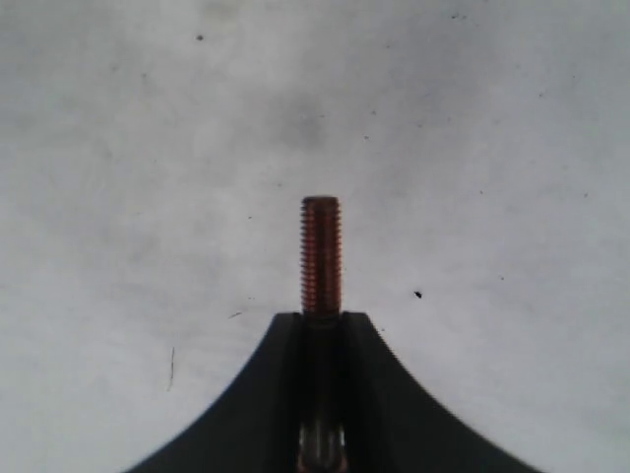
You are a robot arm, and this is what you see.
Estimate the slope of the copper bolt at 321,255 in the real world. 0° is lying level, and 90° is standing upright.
11°

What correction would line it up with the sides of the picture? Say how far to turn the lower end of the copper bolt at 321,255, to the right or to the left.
turn it 1° right

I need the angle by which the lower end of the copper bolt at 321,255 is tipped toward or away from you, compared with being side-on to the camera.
6° away

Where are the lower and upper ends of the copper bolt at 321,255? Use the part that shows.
320,316 and 323,196

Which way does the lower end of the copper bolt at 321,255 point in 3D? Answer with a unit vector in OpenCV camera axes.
(-0.02, 1.00, 0.07)

